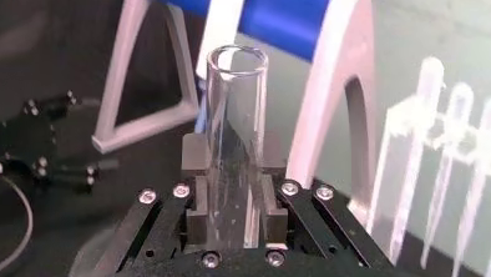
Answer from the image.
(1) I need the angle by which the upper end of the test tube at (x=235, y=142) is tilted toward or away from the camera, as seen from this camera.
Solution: toward by 30 degrees
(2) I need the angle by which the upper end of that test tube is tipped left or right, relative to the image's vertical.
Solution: right by 2 degrees
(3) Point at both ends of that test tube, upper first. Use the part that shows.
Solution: (x=239, y=45) and (x=231, y=250)
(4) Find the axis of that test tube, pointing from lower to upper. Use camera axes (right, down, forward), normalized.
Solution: [0.05, -0.88, -0.47]
